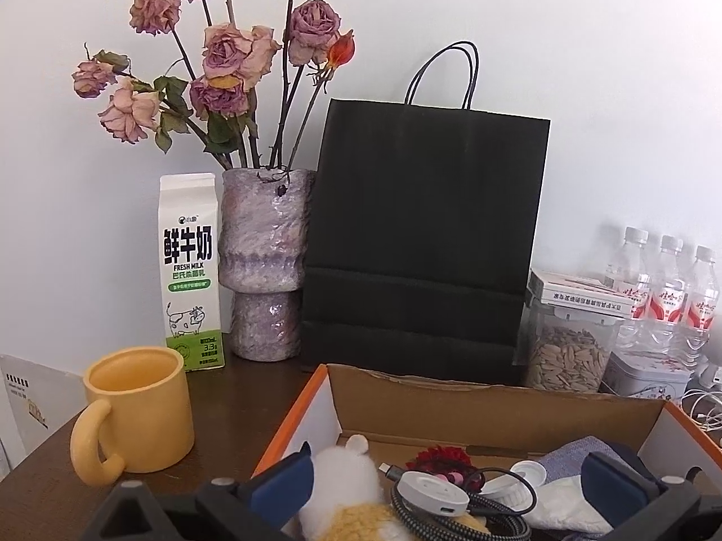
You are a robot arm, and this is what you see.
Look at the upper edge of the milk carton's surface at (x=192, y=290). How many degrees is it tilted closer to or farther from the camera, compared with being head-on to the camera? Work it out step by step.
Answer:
Normal (right, down, forward): x=0.45, y=0.18, z=-0.88
Result: Closer by 12 degrees
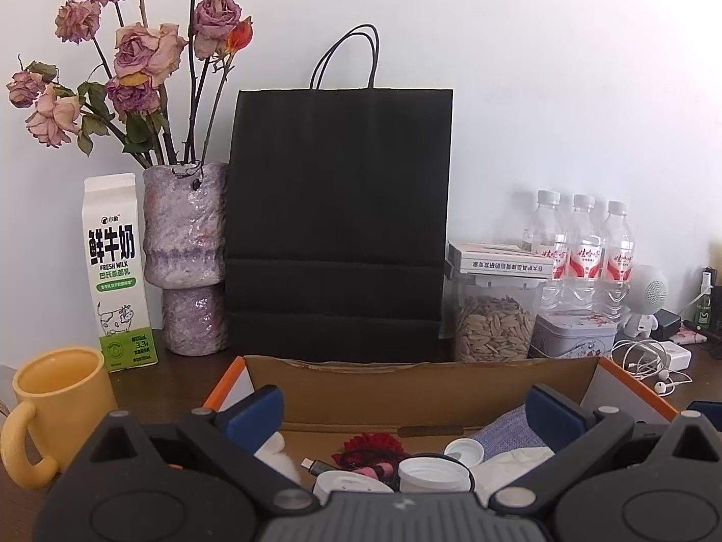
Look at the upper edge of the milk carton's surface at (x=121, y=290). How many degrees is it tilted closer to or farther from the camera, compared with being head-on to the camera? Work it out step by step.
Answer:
Normal (right, down, forward): x=0.58, y=0.17, z=-0.80
Result: Closer by 12 degrees
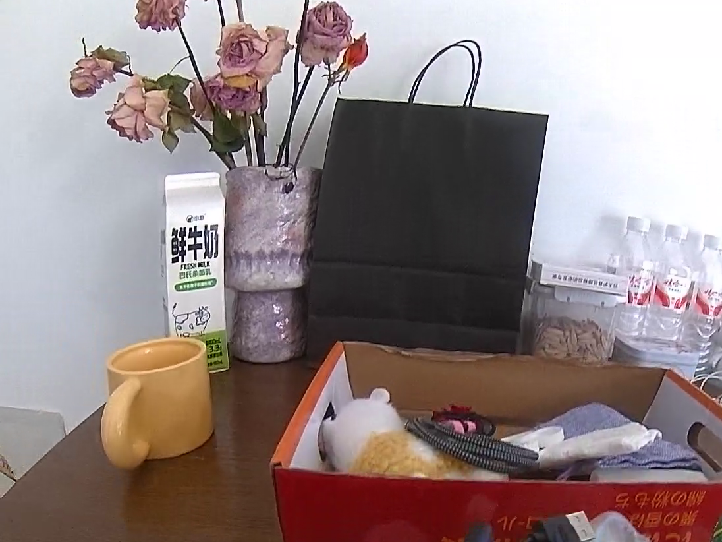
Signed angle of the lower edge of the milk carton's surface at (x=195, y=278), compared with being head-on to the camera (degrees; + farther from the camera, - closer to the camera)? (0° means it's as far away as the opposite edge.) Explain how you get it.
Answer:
Normal (right, down, forward): x=0.48, y=0.13, z=-0.87
Result: 7
